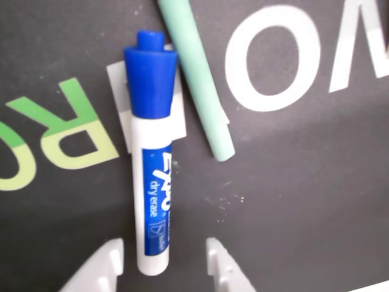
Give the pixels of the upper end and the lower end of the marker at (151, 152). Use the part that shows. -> (148, 31) and (153, 275)
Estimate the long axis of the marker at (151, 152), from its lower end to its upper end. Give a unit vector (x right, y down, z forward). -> [0.07, -0.89, -0.45]
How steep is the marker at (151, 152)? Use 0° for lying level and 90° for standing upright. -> 0°
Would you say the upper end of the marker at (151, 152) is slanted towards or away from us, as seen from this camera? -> towards
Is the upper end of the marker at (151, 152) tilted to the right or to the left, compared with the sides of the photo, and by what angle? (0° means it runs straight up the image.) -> 1° left
